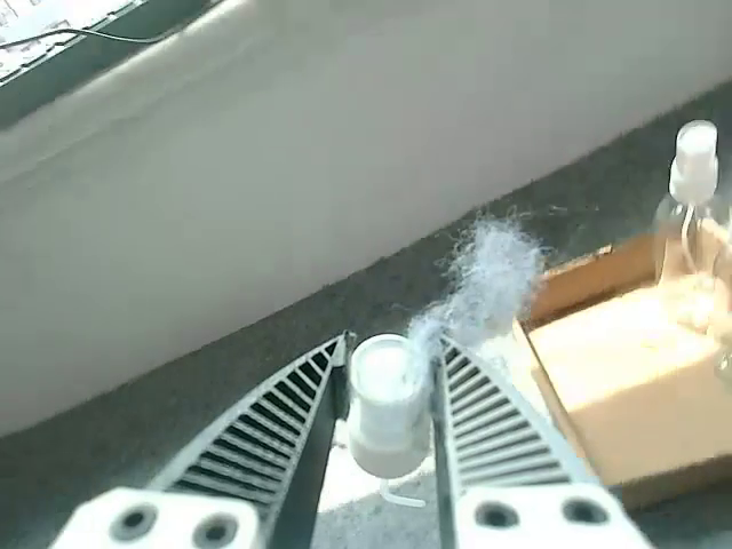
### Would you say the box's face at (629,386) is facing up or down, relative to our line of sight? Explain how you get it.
Normal (right, down, forward): (-0.38, -0.64, -0.66)
Result: Up

